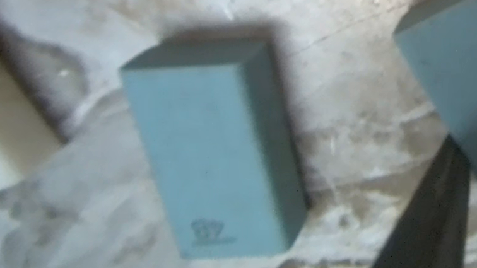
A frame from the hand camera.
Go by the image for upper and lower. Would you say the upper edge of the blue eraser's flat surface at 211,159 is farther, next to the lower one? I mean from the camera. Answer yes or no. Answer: No.
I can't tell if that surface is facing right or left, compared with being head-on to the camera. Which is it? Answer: Left.
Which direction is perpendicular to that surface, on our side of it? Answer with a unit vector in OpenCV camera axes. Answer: [-0.50, 0.59, -0.63]
